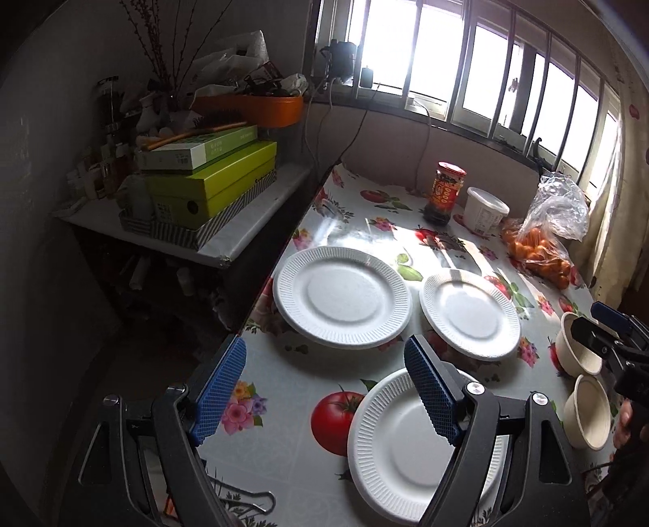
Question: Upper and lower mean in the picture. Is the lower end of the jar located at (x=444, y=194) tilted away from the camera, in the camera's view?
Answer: Yes

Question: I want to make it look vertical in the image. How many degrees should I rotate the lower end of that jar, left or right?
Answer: Turn it right by 18 degrees

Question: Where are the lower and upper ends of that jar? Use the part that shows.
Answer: (x=433, y=223) and (x=453, y=164)

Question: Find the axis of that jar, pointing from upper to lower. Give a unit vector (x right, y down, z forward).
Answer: (-0.11, 0.77, 0.62)

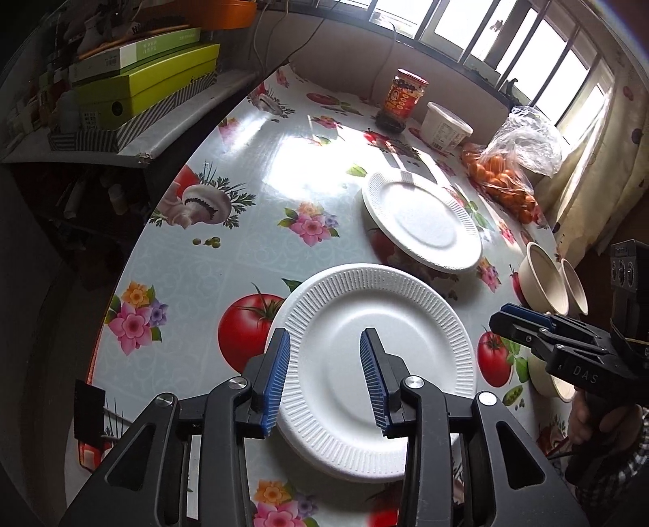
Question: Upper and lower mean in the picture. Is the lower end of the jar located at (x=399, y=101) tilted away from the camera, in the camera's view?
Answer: Yes

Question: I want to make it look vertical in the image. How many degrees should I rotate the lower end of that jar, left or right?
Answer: Turn it right by 24 degrees

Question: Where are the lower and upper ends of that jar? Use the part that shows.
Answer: (x=387, y=130) and (x=412, y=73)

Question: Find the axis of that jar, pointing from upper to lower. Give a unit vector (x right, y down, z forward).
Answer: (-0.25, 0.57, 0.79)

